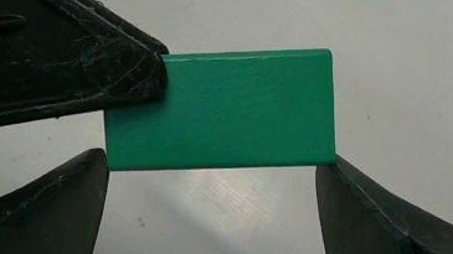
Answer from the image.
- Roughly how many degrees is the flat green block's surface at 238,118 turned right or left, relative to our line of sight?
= 2 degrees left
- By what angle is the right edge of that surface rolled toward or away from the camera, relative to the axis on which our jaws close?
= 3 degrees toward the camera
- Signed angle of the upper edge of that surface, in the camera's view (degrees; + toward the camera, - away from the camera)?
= 7
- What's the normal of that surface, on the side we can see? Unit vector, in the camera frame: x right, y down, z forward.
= [-0.06, 0.14, -0.99]
